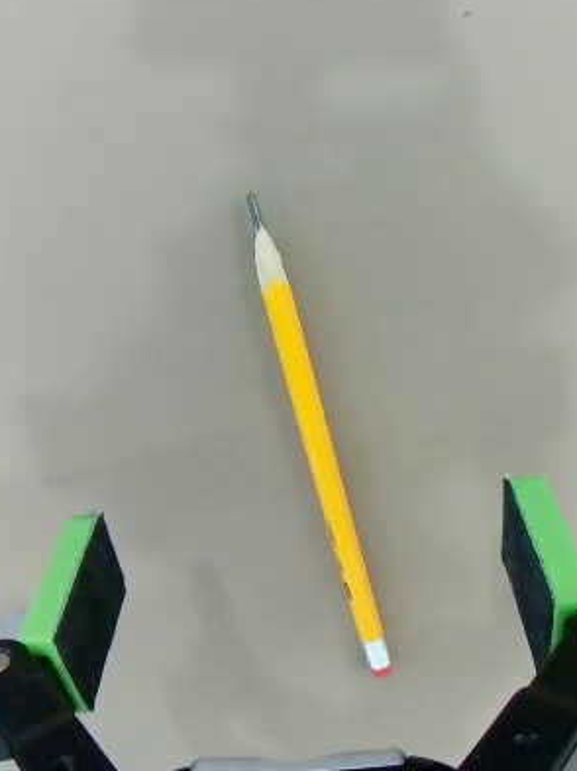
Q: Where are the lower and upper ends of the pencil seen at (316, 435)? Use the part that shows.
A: (385, 675) and (248, 195)
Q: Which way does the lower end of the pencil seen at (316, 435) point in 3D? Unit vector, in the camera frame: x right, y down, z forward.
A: x=0.26, y=0.91, z=0.32
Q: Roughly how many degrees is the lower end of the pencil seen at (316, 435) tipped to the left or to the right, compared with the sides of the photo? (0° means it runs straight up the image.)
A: right by 16°
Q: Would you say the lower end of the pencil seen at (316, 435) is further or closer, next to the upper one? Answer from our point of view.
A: further
